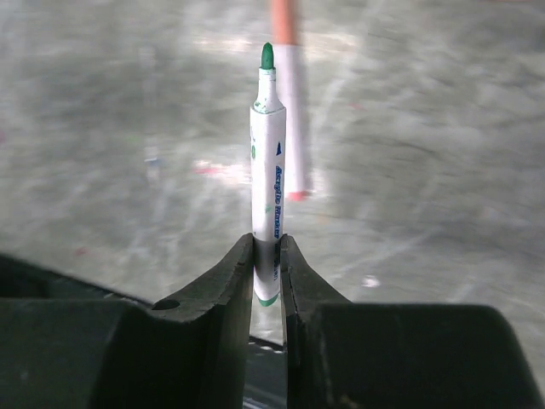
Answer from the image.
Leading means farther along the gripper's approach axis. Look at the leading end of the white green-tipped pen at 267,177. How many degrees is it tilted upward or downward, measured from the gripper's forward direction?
Up by 64 degrees.
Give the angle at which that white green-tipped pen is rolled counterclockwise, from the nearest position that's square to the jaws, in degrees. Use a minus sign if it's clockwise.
-1
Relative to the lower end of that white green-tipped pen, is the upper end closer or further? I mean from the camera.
Closer.
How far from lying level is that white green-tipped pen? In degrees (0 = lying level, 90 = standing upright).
7 degrees.
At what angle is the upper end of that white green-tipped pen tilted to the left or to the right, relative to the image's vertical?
0 degrees.
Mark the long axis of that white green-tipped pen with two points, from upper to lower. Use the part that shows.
268,43 and 267,305
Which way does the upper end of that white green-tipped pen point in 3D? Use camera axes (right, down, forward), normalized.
x=0.01, y=-0.91, z=-0.42
